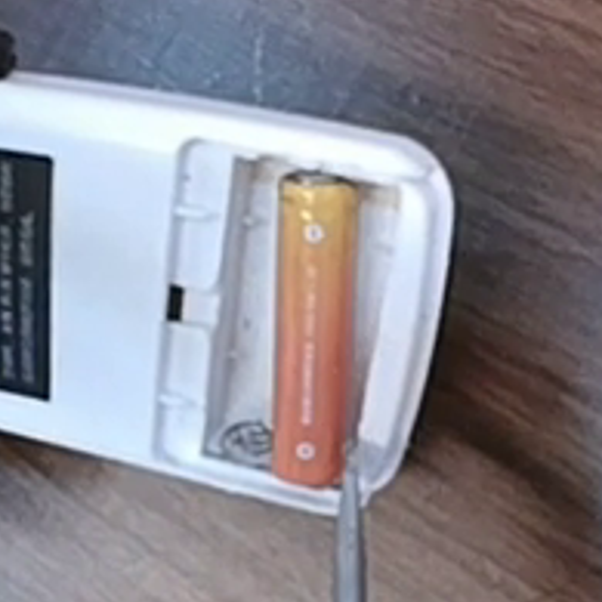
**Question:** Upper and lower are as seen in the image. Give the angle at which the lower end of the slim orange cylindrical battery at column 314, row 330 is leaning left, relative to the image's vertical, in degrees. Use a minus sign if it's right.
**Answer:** 3

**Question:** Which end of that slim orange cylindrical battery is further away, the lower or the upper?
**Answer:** The lower end.

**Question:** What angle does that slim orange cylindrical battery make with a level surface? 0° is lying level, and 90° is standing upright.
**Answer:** 23°.

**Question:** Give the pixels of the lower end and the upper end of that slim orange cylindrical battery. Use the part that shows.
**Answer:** column 306, row 486 and column 321, row 175

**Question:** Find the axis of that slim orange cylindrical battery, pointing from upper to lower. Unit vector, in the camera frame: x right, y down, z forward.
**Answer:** (-0.04, 0.95, 0.32)

